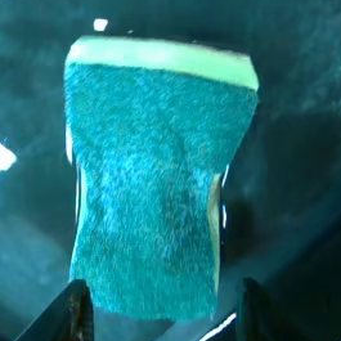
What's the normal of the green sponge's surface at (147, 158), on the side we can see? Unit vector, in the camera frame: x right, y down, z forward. x=-0.04, y=0.43, z=-0.90
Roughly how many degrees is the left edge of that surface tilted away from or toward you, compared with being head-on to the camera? 5° away
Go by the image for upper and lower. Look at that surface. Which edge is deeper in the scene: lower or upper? lower
